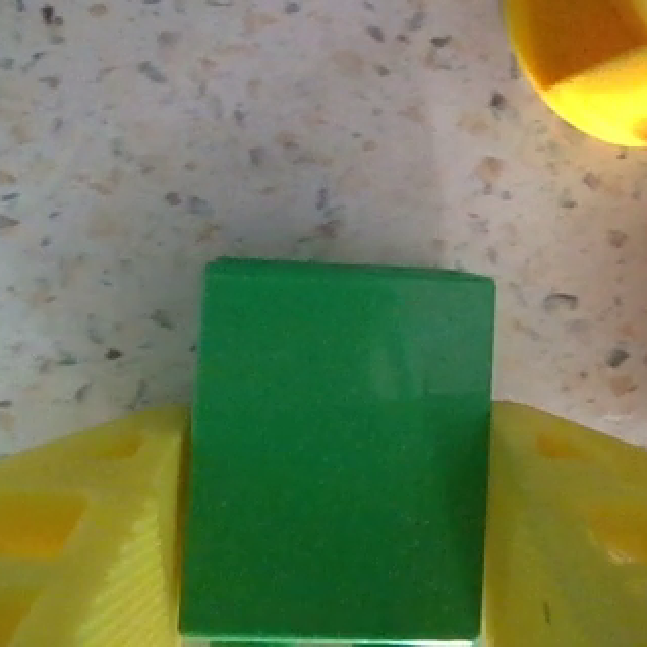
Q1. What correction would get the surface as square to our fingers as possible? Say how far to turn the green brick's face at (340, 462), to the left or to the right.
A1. Turn it left by 6°

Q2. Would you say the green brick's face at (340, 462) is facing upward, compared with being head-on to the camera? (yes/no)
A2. No

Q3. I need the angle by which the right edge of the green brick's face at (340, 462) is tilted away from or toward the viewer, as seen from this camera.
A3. Away by 5°

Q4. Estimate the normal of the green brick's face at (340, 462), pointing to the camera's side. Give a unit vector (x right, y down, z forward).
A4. x=0.07, y=0.09, z=-0.99

